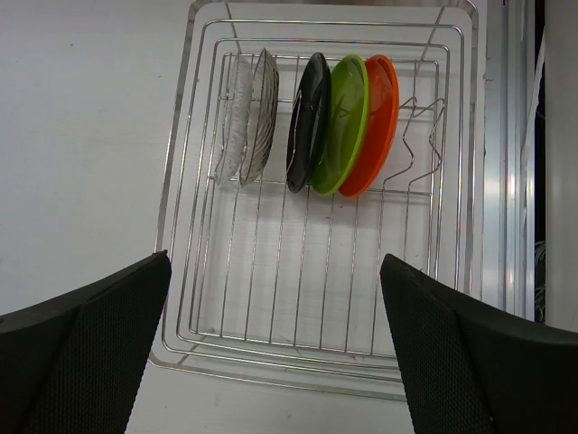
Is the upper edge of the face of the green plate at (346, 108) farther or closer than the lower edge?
Farther.
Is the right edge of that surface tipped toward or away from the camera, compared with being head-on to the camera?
Toward.
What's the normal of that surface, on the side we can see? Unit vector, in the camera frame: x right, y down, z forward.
x=-0.87, y=-0.19, z=-0.45
